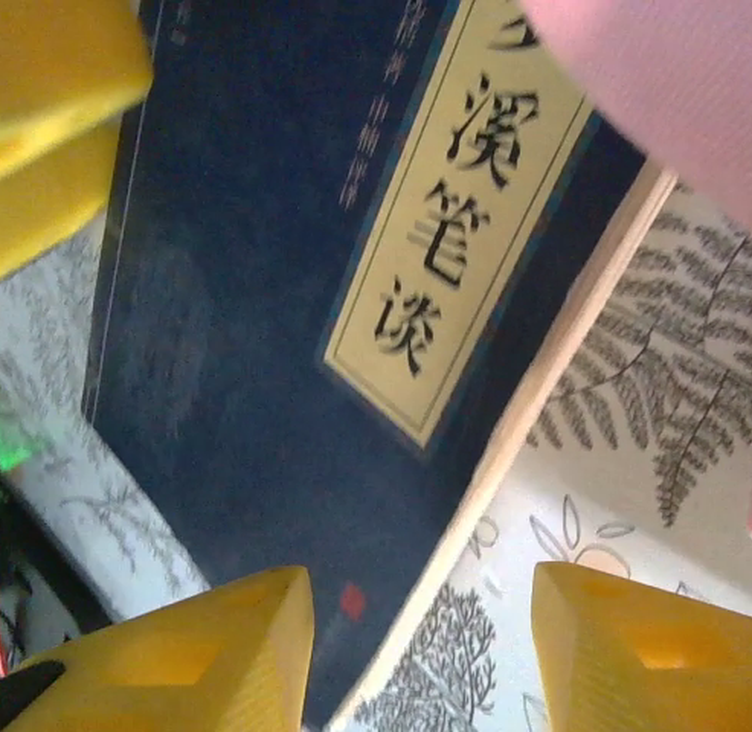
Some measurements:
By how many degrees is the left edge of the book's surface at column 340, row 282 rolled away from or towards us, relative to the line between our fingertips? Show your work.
Normal (right, down, forward): [-0.63, 0.18, -0.75]
Line between the fingertips: [1.00, -0.02, -0.06]
Result: 36 deg away.
